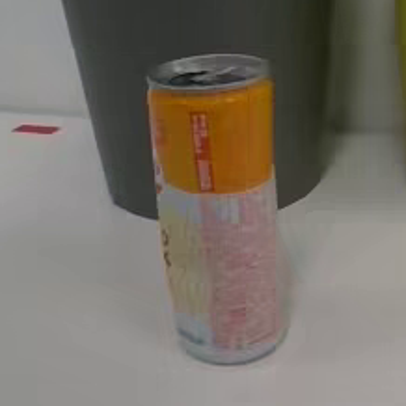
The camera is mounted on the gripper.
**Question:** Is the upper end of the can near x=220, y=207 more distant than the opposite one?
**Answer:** no

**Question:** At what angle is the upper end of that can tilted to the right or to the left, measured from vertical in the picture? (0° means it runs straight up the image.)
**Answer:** 5 deg to the left

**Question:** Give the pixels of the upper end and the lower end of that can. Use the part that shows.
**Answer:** x=206, y=55 and x=234, y=363

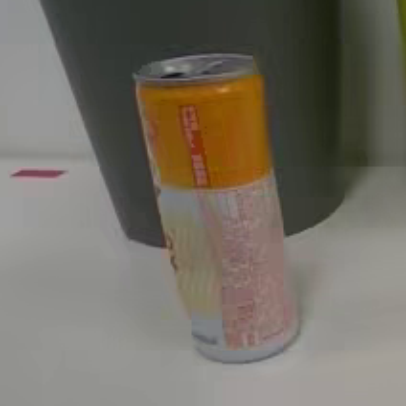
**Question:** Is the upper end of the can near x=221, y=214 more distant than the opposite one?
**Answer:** no

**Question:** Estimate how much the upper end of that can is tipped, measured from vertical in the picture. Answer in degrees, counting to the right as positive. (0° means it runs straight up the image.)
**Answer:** -10

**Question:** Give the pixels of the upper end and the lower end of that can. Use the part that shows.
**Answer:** x=194, y=55 and x=247, y=361

